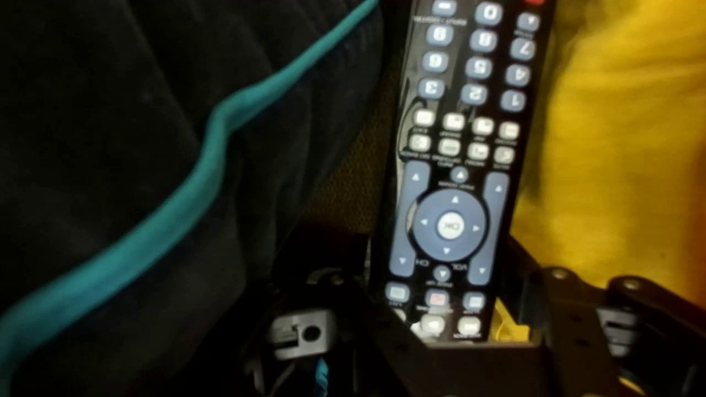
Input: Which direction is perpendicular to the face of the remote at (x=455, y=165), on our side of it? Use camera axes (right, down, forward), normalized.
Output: x=-0.04, y=0.14, z=-0.99
